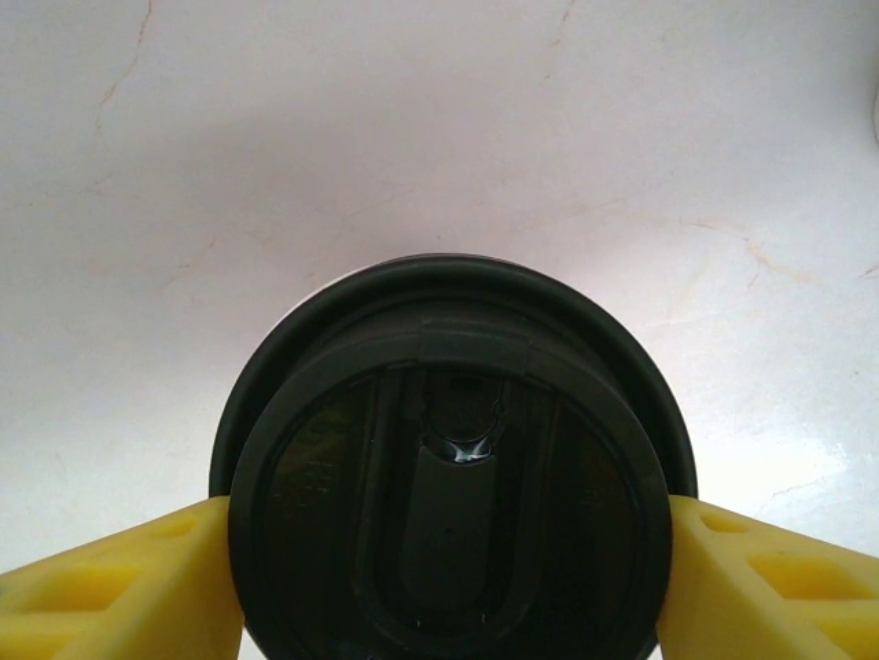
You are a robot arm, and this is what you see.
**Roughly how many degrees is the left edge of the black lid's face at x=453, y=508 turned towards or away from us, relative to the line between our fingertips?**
0 deg

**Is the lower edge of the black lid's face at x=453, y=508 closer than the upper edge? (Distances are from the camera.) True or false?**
false

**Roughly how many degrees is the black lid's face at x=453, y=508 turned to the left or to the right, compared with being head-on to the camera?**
0 deg

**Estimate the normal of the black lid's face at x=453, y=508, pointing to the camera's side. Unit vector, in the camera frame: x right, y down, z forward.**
x=-0.02, y=0.10, z=-0.99

